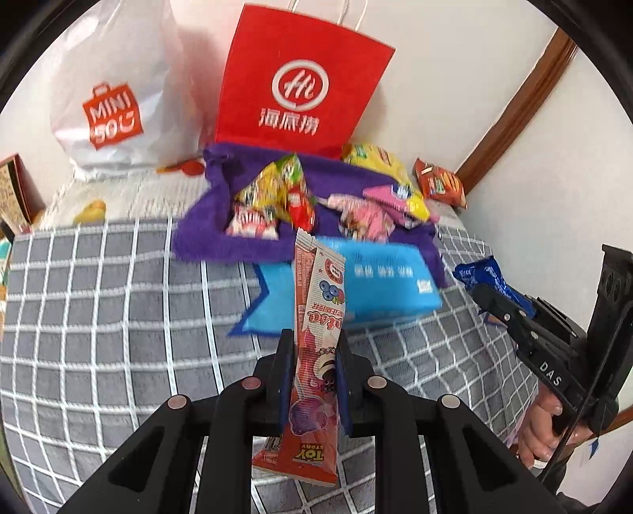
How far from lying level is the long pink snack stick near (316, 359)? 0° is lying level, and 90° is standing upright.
11 degrees
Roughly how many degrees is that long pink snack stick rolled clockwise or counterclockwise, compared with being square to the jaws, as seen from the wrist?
5 degrees CW
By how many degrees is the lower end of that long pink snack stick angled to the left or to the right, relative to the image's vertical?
4 degrees left
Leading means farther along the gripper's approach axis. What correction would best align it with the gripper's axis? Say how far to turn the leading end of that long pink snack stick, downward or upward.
Turn it 50 degrees down
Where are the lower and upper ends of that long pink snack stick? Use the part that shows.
(307, 484) and (323, 232)
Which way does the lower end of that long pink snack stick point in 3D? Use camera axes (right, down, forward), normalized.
[-0.06, 0.87, -0.49]
